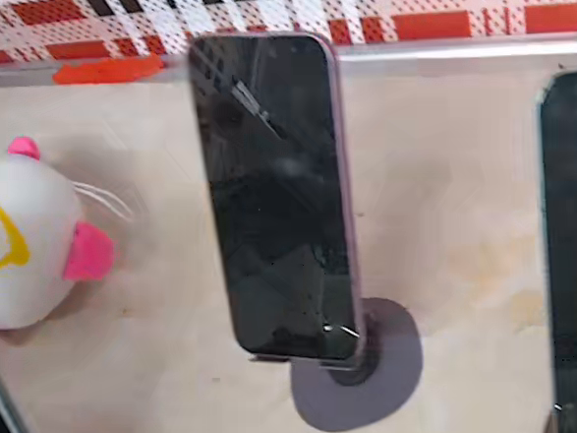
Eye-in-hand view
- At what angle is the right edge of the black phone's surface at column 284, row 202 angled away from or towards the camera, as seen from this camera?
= Towards the camera by 28 deg.
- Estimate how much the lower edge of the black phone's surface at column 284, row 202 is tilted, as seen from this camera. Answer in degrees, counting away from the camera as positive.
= 17
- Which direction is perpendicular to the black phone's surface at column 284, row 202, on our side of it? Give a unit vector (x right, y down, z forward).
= (-0.45, 0.27, -0.85)
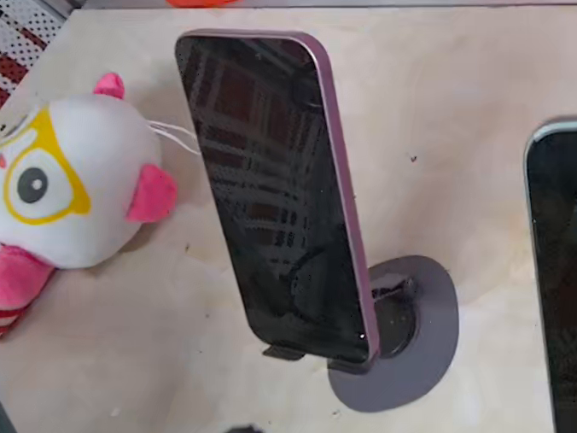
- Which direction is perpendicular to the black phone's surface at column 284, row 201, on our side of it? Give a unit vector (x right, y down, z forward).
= (-0.61, 0.47, -0.63)
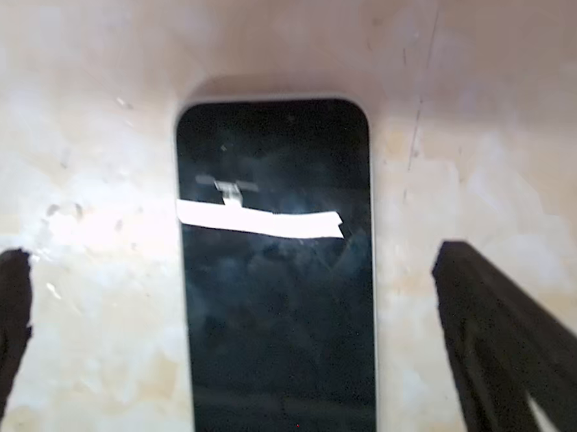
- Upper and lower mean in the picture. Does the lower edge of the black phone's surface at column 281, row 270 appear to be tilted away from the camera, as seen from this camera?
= Yes.
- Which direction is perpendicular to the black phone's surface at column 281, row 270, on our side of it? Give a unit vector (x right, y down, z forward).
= (0.02, 0.43, -0.90)
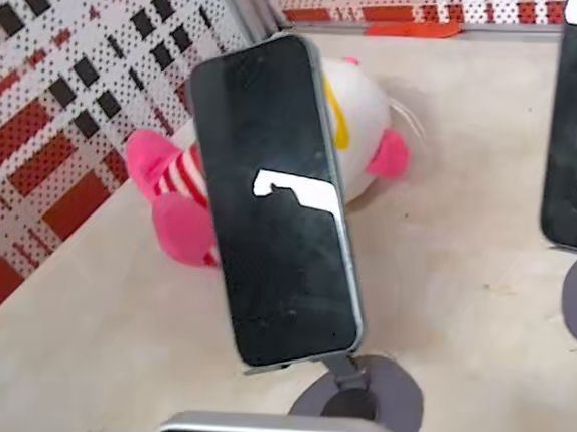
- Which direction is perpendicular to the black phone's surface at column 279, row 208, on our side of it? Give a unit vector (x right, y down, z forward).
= (-0.48, -0.05, -0.87)
